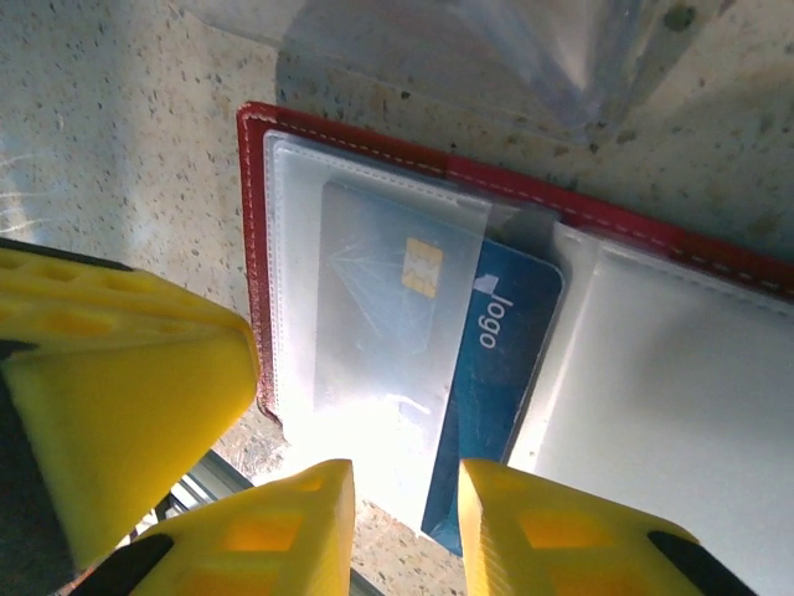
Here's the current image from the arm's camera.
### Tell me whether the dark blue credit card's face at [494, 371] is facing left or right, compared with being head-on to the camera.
left

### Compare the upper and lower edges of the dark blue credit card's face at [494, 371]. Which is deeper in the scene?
the lower edge

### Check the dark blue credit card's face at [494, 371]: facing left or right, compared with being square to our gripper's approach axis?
left

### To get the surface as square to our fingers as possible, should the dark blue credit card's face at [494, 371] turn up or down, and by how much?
turn it 1° up

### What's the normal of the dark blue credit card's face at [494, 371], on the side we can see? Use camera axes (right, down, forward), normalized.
[-0.54, 0.39, -0.75]

